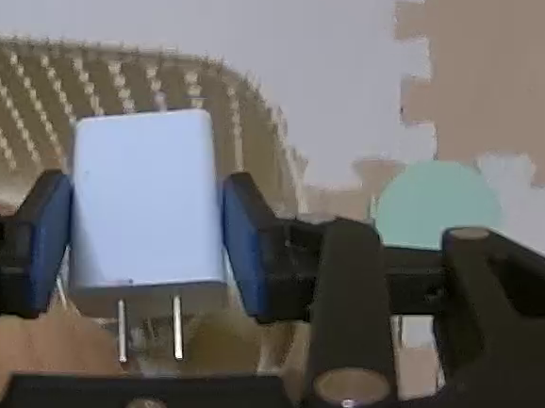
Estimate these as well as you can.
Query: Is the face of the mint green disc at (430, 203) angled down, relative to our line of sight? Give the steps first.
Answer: Normal (right, down, forward): [-0.05, -0.42, -0.91]
Result: No
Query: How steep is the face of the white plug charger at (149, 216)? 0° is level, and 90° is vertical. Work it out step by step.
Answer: Normal (right, down, forward): [0.08, -0.51, -0.86]
Up: [-0.03, -0.44, -0.90]
Result: 8°
